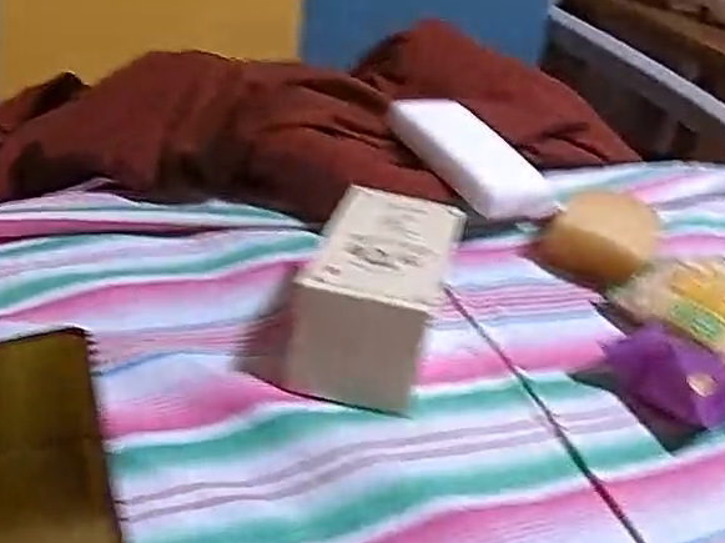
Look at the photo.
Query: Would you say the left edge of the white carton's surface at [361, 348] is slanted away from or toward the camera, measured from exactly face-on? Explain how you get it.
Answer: Normal (right, down, forward): [-0.20, 0.41, -0.89]
Result: Away from the camera.
